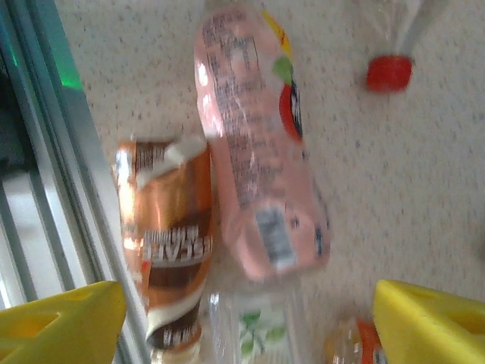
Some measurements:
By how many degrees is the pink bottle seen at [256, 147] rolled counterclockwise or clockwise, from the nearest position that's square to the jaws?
Counterclockwise by 11°.
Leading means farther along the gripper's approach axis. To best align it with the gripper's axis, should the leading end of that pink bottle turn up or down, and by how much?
Turn it down by 62°.
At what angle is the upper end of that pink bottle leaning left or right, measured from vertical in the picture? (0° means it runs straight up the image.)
Left by 10°.
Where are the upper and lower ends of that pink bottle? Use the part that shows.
[230, 4] and [280, 277]
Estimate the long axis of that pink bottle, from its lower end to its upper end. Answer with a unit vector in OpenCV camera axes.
(-0.18, -0.98, 0.05)
